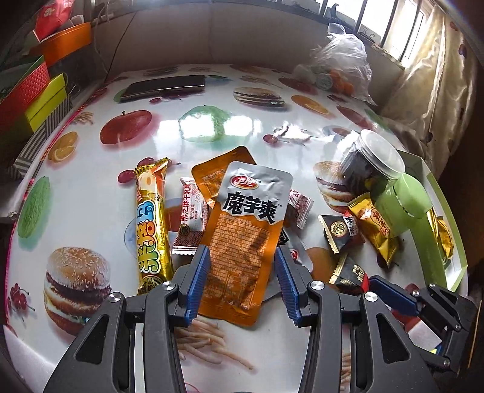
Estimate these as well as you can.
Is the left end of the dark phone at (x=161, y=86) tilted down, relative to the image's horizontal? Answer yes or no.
yes

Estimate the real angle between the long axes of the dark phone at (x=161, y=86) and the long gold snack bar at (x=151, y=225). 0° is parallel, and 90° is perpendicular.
85°

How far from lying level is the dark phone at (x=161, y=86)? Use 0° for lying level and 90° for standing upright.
1°

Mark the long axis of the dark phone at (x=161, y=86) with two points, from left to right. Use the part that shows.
(x=119, y=95) and (x=205, y=82)

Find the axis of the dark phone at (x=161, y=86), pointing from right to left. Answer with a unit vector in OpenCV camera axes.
x=-0.97, y=0.10, z=-0.21

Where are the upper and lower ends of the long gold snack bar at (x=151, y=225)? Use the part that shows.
(x=151, y=157) and (x=159, y=293)

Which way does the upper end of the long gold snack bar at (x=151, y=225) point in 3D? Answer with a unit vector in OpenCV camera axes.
x=-0.28, y=-0.80, z=0.52

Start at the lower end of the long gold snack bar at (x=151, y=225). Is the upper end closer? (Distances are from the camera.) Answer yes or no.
no

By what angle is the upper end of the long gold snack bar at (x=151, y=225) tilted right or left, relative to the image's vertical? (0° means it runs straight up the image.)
left by 3°

